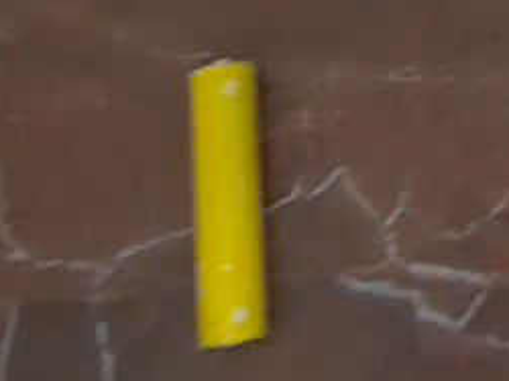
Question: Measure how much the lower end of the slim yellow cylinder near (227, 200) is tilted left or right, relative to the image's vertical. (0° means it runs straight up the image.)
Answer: 3 deg right.

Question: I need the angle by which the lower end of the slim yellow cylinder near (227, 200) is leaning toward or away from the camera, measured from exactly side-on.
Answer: 3 deg toward.

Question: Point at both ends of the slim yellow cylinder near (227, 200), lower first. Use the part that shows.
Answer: (234, 344) and (221, 62)

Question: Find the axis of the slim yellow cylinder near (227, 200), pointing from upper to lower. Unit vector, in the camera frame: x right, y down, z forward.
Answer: (0.10, 0.99, -0.06)

